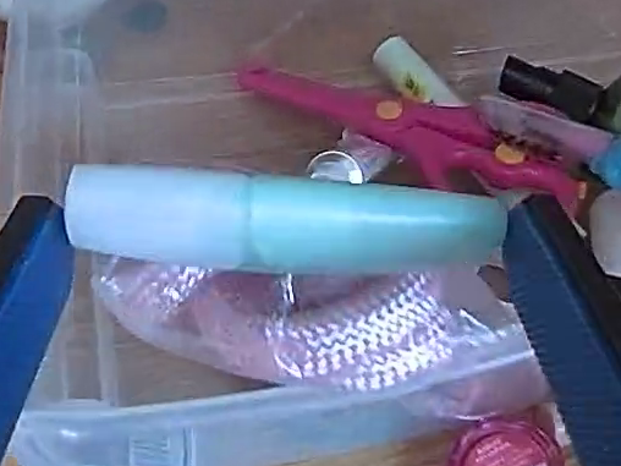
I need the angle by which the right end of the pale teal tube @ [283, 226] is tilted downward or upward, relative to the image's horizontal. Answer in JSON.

{"direction": "down", "degrees": 4}

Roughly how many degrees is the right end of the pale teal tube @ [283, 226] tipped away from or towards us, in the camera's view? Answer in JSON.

{"direction": "away", "degrees": 3}

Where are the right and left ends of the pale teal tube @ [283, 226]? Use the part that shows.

[505, 237] and [61, 202]

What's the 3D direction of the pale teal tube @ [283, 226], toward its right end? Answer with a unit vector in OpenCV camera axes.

[0.99, 0.07, 0.09]

